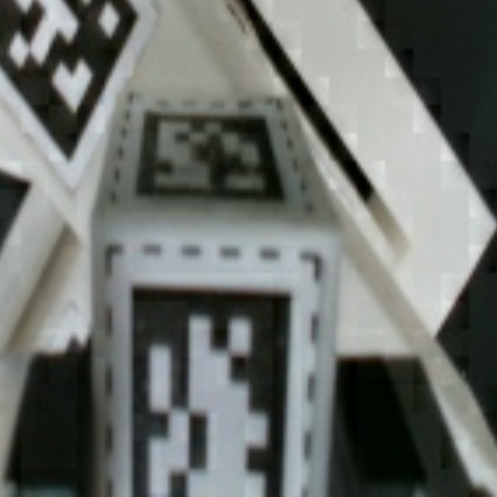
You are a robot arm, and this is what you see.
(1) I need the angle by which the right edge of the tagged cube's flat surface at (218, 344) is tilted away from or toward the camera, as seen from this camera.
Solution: 5 degrees away
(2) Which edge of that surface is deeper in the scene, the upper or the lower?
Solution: lower
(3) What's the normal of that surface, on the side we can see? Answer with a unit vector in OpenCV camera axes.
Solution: x=0.13, y=0.40, z=-0.91
